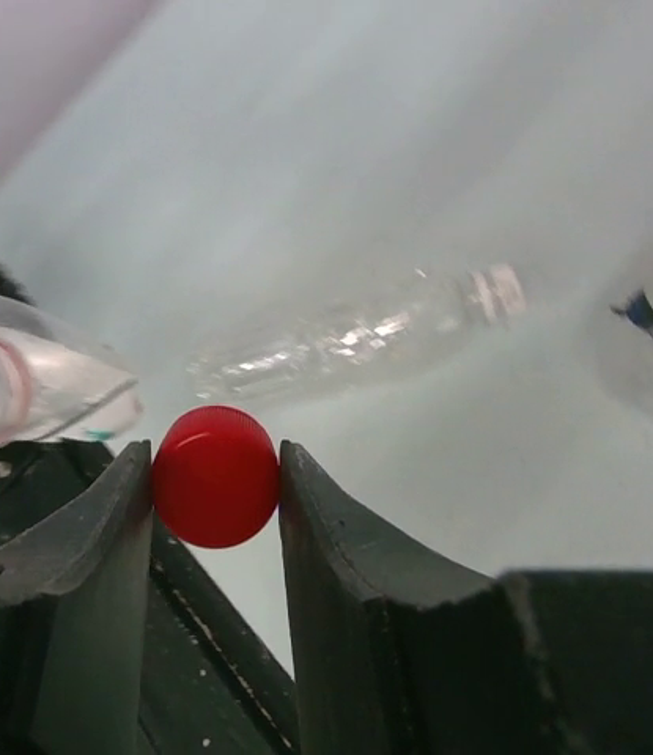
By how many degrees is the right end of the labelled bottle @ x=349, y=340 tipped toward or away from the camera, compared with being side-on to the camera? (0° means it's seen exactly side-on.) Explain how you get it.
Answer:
Ends: right x=523, y=293; left x=192, y=383
Axis, left to right (right, down, forward): (0.94, -0.24, -0.26)
Result: toward by 13 deg
